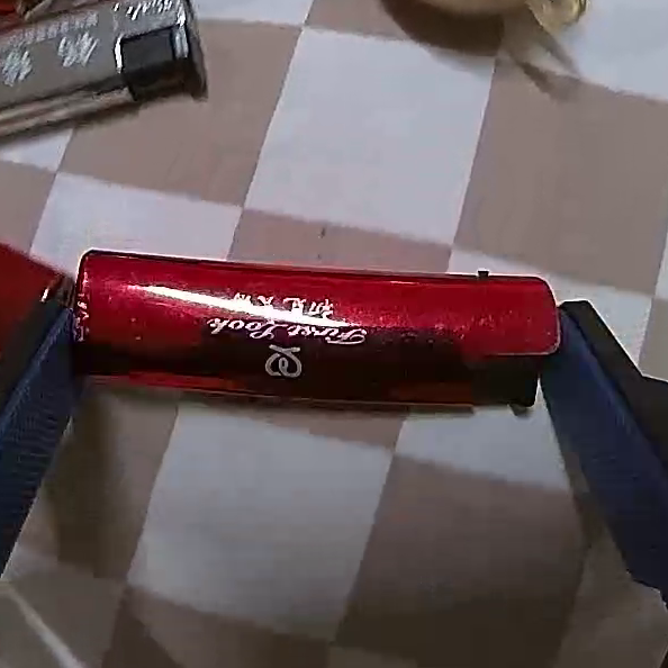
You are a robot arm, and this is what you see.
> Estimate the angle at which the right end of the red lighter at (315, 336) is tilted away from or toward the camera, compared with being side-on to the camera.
toward by 2°
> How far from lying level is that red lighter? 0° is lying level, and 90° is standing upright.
4°
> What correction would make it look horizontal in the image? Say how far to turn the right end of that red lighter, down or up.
turn it up by 4°
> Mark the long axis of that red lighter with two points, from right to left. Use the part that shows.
(558, 346) and (74, 308)
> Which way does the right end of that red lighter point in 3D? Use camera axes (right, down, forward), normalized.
x=1.00, y=0.08, z=0.00
